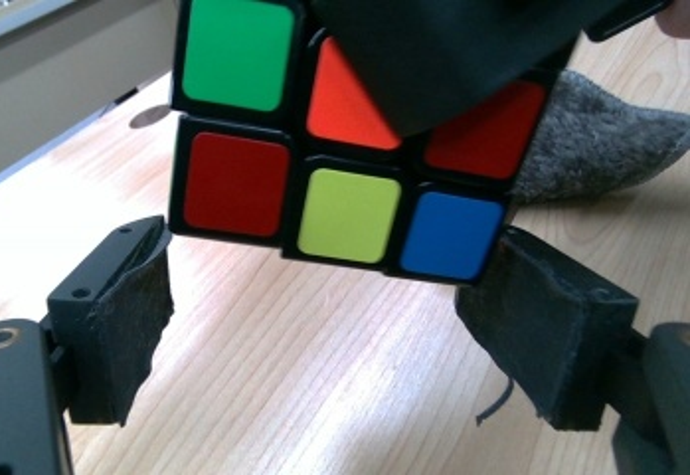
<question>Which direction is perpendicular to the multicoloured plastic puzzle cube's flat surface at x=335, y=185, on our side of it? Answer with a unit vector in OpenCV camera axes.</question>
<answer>x=0.17, y=0.43, z=-0.89</answer>
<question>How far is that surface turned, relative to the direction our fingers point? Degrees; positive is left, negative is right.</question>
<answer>-1</answer>
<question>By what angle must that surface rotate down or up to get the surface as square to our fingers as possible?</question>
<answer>turn it 8 degrees up</answer>
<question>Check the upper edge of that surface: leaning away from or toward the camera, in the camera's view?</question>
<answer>toward the camera</answer>
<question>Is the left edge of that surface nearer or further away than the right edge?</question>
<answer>nearer</answer>
